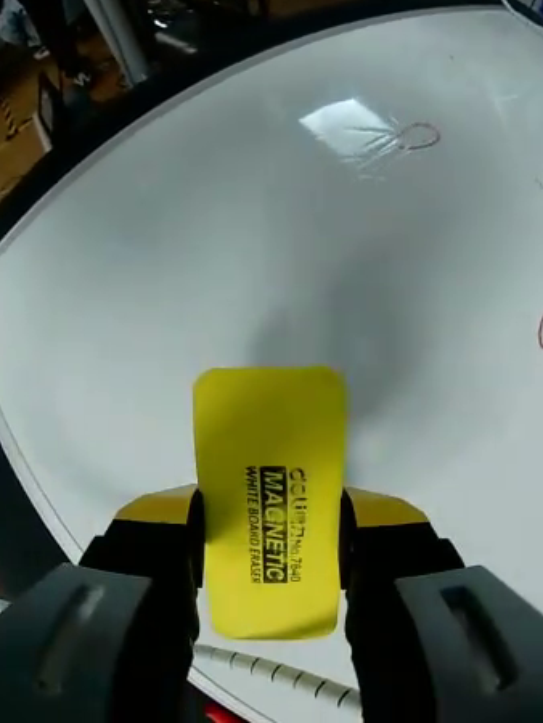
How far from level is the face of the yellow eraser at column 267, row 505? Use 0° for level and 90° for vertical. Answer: 3°
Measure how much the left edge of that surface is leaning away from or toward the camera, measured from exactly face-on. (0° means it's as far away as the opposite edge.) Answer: 2° away
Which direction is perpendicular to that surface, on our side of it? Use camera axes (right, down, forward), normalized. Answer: (-0.02, -0.08, -1.00)
